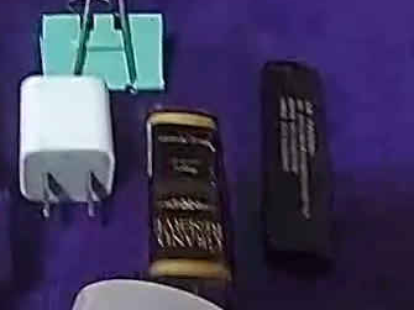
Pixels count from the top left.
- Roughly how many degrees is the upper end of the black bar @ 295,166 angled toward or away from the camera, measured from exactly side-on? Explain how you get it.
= Ends: upper 287,60; lower 300,272
Axis, lower to upper (right, down, forward): x=0.02, y=-0.79, z=0.61
Result: away by 38°
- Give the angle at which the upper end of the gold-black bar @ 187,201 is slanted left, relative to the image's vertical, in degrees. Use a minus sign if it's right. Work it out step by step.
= Ends: upper 183,107; lower 191,294
Result: 3
